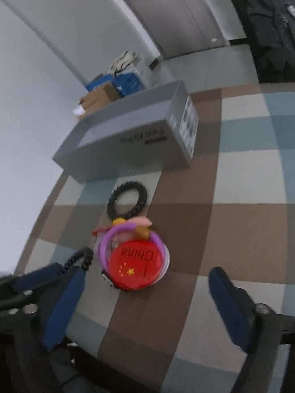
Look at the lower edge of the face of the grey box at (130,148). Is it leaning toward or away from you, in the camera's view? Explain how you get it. Normal (right, down, forward): (-0.27, 0.81, -0.51)
Result: away
